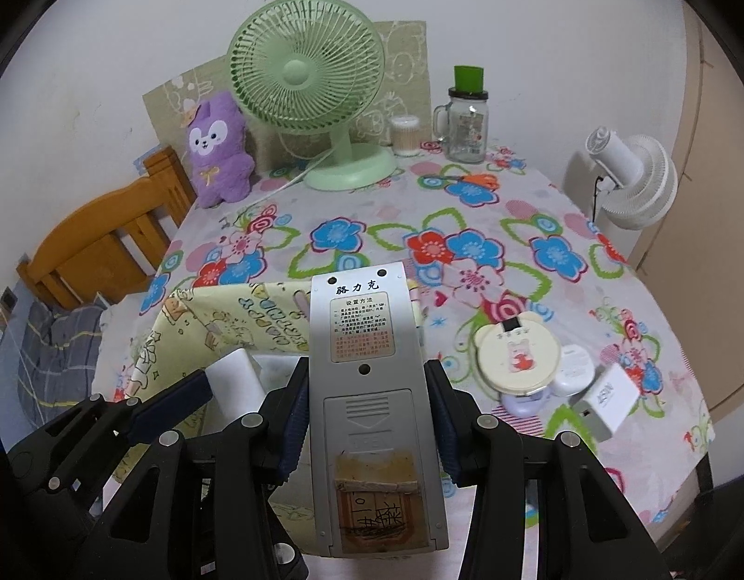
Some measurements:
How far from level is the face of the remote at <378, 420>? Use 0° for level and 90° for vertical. 4°
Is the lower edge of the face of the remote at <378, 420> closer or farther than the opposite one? closer
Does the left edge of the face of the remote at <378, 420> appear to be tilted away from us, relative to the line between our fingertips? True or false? true
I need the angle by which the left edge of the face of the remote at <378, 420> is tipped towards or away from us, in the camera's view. 6° away from us
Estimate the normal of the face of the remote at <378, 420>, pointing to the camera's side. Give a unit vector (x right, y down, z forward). (-0.13, -0.59, -0.80)
